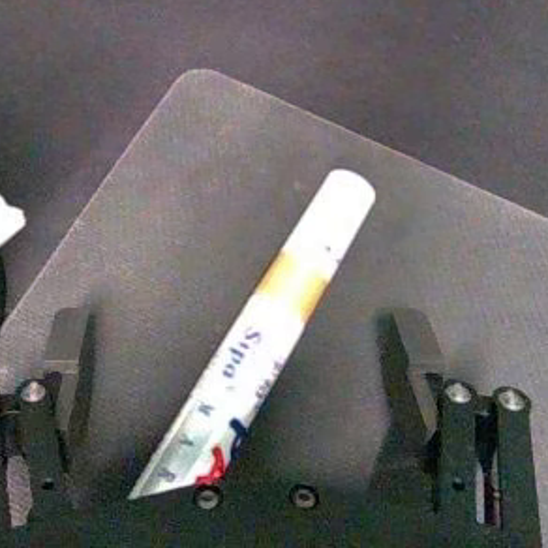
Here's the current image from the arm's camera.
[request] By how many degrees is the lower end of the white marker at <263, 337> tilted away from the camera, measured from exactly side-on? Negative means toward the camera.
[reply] -21
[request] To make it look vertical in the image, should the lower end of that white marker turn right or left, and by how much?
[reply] Turn it 30 degrees right.
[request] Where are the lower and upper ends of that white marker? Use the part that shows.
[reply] <158, 517> and <356, 174>
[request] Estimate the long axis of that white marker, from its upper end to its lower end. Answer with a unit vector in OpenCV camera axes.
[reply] x=-0.48, y=0.77, z=-0.41
